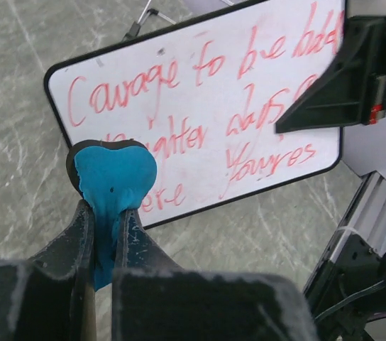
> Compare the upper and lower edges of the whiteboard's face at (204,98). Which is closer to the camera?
The upper edge
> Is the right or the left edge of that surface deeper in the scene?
The right edge
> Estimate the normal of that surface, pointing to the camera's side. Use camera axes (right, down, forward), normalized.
[0.30, 0.42, -0.85]
